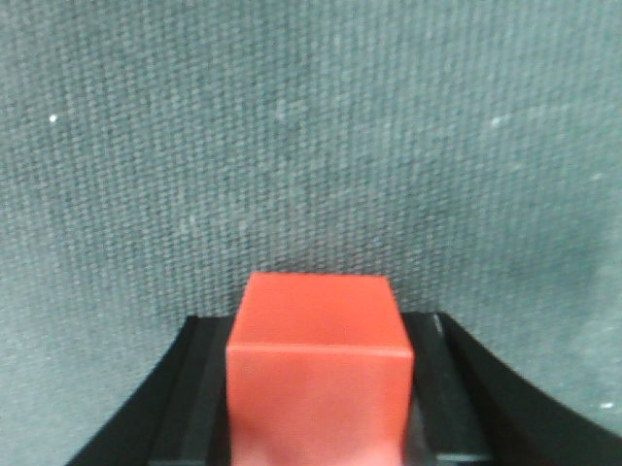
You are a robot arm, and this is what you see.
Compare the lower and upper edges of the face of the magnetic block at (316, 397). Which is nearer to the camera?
the upper edge

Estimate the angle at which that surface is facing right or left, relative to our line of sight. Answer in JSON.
{"direction": "right", "degrees": 2}

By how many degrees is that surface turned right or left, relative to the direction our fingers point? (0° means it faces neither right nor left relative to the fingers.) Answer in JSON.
{"direction": "right", "degrees": 1}

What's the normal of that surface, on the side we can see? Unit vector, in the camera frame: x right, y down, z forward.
[0.03, 0.31, -0.95]

